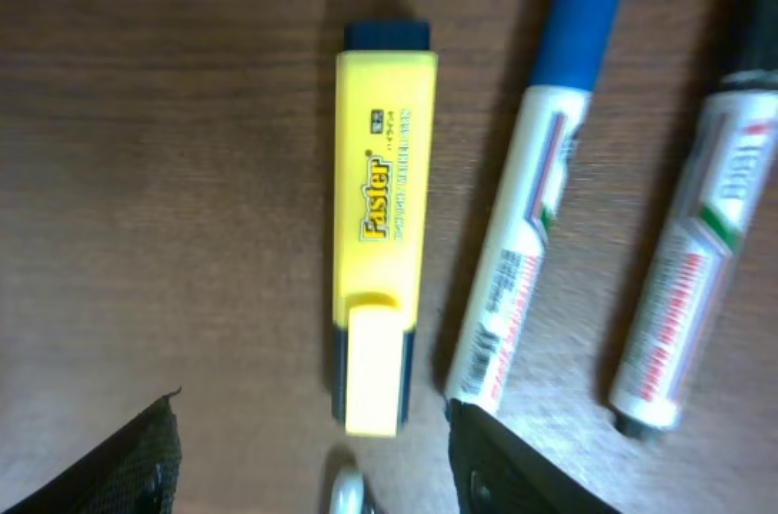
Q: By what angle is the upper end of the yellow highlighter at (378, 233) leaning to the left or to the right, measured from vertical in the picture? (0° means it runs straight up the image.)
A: 3 deg to the right
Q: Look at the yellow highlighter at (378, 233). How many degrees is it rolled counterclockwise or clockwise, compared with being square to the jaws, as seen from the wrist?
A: 1 deg clockwise
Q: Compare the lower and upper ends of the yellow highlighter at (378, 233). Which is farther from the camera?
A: The lower end
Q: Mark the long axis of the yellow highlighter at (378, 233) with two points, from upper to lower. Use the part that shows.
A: (390, 21) and (365, 435)
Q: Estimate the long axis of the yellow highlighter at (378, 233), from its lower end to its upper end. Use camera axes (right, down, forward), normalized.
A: (0.06, -0.97, -0.25)
